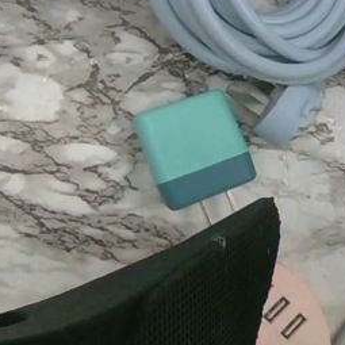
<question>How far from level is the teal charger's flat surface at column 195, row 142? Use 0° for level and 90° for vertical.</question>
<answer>4°.</answer>
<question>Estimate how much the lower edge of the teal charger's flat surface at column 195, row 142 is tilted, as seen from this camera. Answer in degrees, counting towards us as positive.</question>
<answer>4</answer>
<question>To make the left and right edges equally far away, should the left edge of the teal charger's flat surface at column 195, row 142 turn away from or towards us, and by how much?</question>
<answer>Turn it away from us by 5°.</answer>
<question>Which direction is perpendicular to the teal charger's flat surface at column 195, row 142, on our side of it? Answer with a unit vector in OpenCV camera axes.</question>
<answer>[0.06, -0.03, -1.00]</answer>
